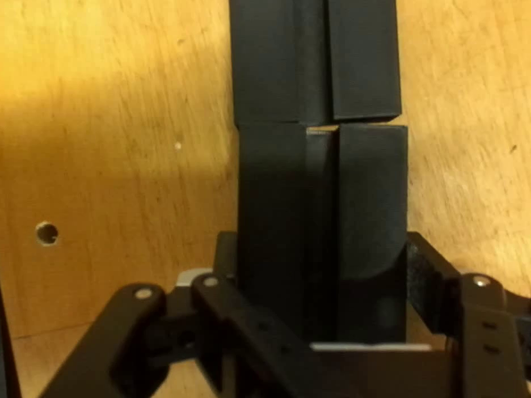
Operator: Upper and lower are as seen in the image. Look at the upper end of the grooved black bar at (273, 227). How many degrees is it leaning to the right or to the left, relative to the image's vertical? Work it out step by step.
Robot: Ends: upper (270, 124); lower (275, 335)
Result: Left by 1°.
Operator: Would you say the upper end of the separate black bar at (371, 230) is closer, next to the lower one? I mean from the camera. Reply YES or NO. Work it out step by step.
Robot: Ends: upper (368, 122); lower (374, 343)
Axis, lower to upper (right, down, forward): (-0.05, -1.00, -0.09)
Result: YES
